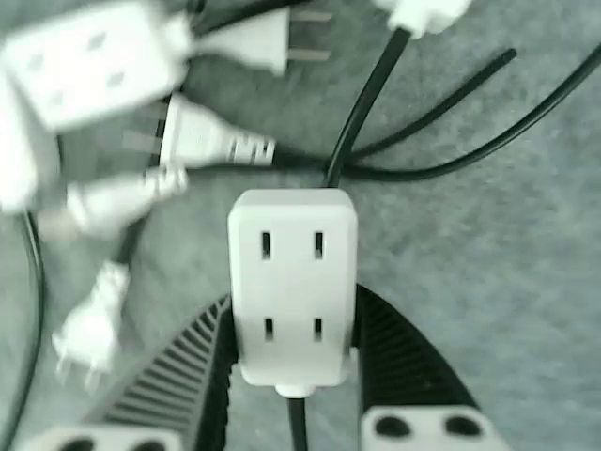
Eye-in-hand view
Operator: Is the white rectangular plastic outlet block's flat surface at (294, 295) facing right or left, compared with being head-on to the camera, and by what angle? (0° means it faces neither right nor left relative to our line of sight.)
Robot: Left by 3 degrees
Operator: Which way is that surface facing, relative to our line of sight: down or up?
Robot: Down
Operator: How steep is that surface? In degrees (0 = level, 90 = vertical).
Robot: 7 degrees
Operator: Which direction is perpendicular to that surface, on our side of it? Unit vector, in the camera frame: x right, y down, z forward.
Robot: (-0.03, 0.32, -0.95)
